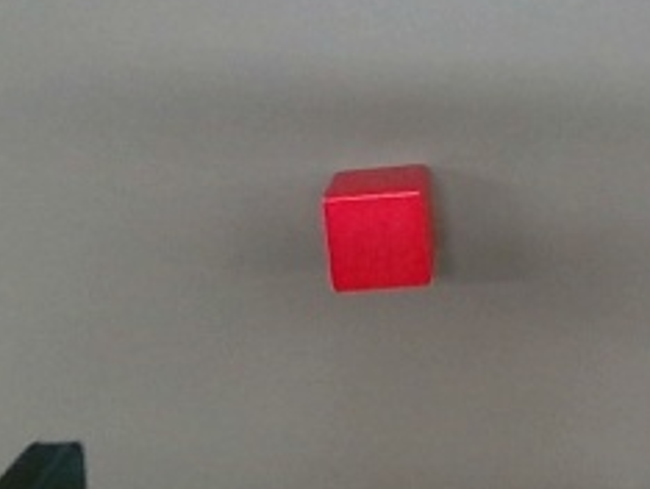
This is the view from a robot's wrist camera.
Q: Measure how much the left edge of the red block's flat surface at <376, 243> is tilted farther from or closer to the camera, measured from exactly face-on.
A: Farther from the camera by 5°
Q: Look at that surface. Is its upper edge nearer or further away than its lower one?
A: Nearer
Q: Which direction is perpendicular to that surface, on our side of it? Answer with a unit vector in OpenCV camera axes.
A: [-0.13, 0.30, -0.95]
